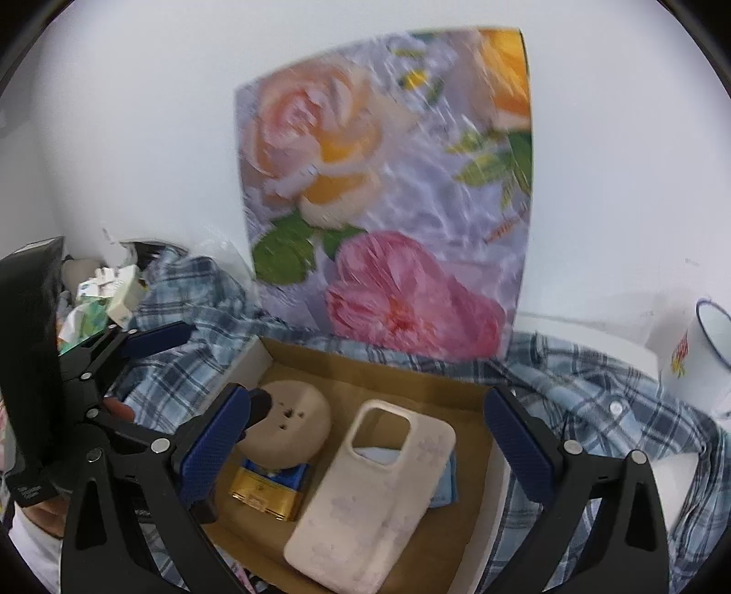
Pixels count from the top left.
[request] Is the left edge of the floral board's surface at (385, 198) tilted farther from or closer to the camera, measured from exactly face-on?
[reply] Farther from the camera.
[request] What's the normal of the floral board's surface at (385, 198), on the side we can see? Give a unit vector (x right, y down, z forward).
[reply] [-0.45, 0.40, -0.80]
